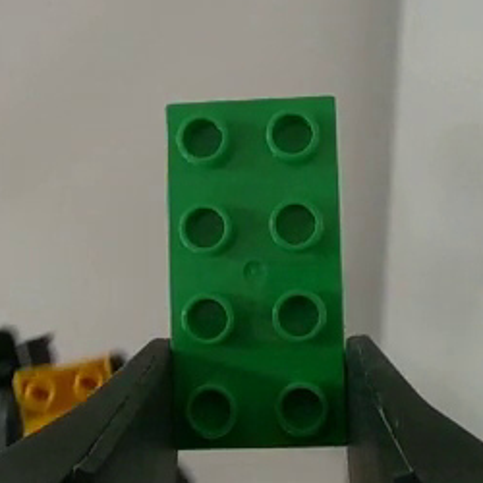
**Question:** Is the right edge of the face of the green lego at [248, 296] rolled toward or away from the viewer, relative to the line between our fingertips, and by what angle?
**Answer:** toward the viewer by 5°

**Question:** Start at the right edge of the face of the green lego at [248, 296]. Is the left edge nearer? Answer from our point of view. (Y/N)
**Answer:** N

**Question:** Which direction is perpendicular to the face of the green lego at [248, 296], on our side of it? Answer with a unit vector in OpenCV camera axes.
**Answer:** (-0.16, 0.06, -0.99)

